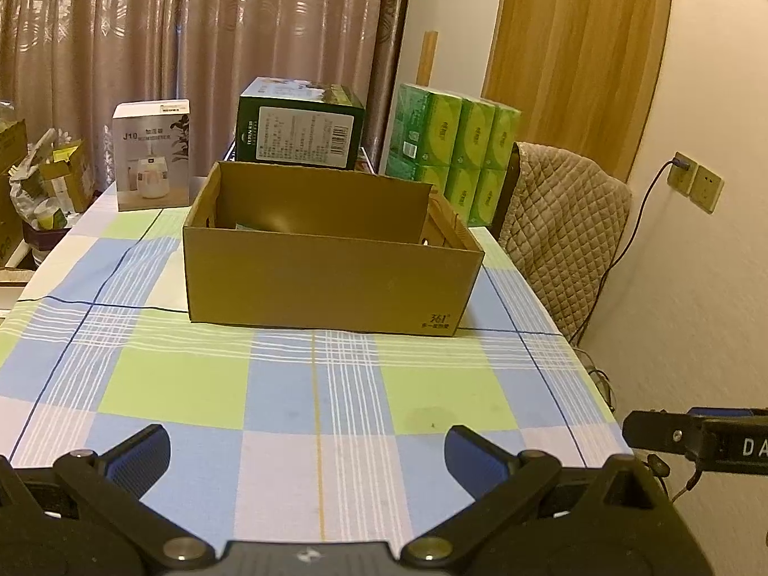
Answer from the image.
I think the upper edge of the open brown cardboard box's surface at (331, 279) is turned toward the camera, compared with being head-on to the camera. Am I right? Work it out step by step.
Normal (right, down, forward): (0.17, 0.59, -0.79)
Result: yes
